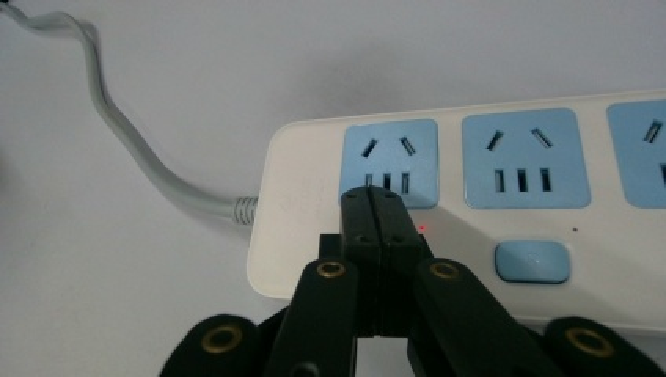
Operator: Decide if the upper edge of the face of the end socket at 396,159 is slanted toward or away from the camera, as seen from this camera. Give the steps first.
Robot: Normal (right, down, forward): x=-0.31, y=-0.37, z=-0.88
Result: Away
